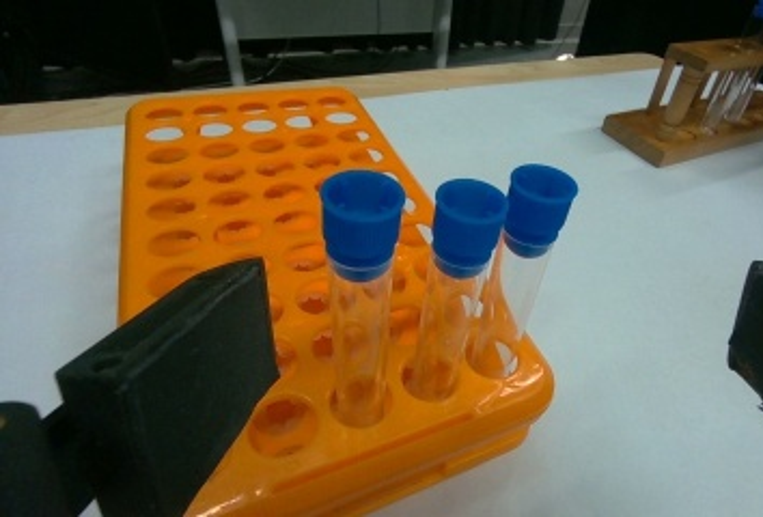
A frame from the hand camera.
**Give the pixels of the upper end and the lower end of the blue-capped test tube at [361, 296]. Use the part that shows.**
[362, 170] and [360, 425]

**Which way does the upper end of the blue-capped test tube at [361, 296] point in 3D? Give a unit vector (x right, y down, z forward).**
x=0.03, y=-0.74, z=-0.67

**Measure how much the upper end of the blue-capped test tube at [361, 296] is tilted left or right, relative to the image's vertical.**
0 degrees.

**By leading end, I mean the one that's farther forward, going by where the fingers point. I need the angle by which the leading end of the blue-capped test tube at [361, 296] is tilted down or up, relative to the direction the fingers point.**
Down by 66 degrees.

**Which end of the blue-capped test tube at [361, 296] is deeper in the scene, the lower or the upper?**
Lower.

